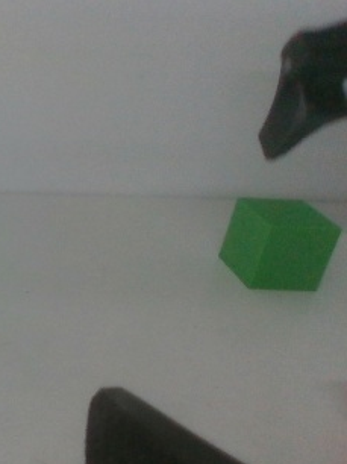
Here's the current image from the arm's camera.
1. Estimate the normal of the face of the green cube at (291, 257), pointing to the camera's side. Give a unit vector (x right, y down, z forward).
x=0.29, y=0.47, z=-0.83
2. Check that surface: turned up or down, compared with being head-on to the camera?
down
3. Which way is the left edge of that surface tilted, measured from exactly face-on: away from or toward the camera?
toward the camera
